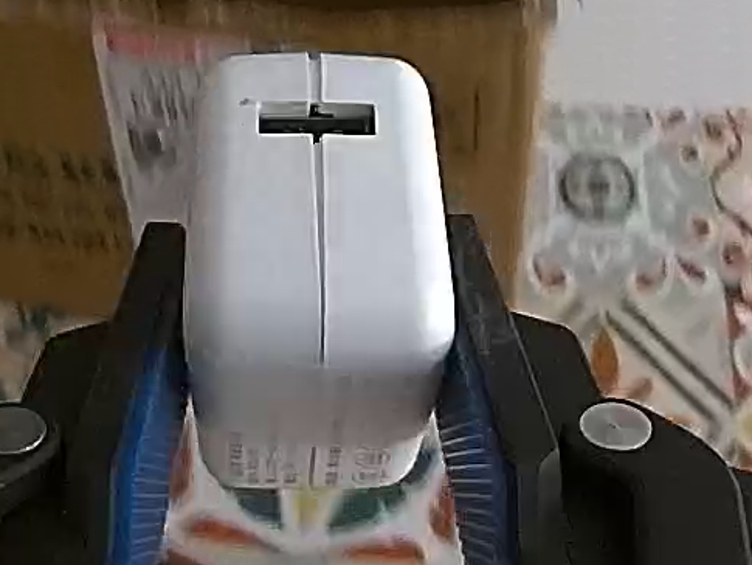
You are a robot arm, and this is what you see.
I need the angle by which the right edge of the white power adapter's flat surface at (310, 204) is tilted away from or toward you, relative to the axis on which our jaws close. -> 0 degrees.
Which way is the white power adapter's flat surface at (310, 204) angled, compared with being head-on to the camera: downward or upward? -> Upward.
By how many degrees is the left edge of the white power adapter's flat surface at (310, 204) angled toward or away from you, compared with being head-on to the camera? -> 1 degree toward me.
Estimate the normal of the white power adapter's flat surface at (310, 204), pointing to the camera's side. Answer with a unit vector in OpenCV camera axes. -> x=0.07, y=-0.38, z=-0.92
